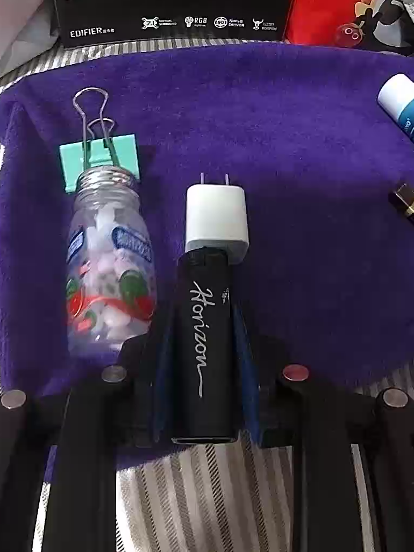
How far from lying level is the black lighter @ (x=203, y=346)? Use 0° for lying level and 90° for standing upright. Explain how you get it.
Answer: Ends: upper (x=198, y=247); lower (x=209, y=443)
Axis, lower to upper (right, down, forward): x=-0.05, y=-0.88, z=0.47
Up: x=0.06, y=-0.34, z=-0.94
Result: 8 deg
